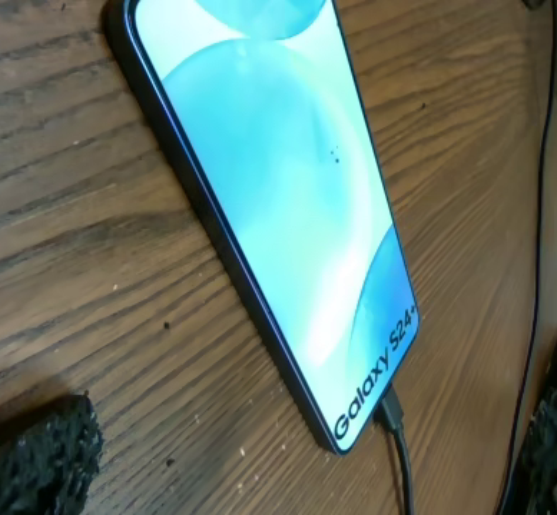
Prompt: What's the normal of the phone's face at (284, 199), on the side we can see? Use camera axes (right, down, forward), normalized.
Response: x=0.73, y=0.09, z=-0.68

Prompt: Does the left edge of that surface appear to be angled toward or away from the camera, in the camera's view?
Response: toward

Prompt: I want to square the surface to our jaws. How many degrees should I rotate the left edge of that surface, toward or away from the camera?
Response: turn it away from the camera by 52 degrees

